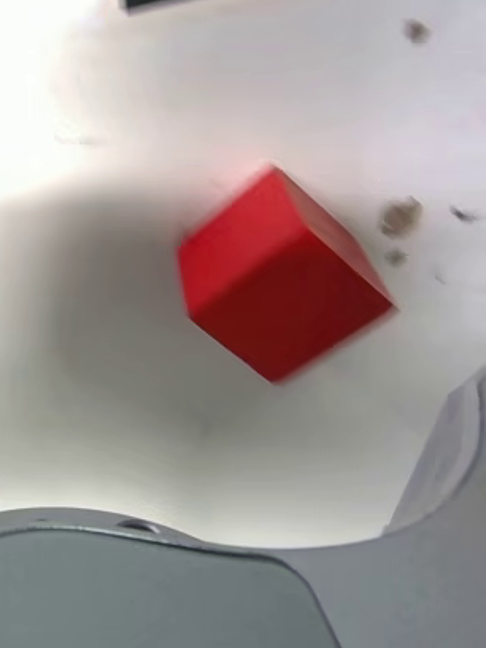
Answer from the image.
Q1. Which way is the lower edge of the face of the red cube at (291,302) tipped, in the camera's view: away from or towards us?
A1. away

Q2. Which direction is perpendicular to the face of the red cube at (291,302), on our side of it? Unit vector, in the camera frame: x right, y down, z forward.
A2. (0.15, 0.60, -0.79)

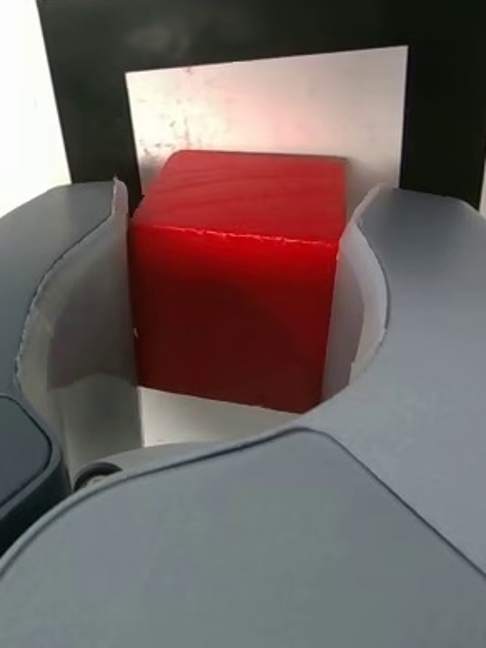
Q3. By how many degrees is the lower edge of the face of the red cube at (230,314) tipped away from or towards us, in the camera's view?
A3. away by 31 degrees

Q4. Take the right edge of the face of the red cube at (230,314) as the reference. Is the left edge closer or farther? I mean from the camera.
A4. farther

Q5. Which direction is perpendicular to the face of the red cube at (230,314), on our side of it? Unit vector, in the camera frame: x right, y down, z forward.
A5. (-0.17, 0.52, -0.84)

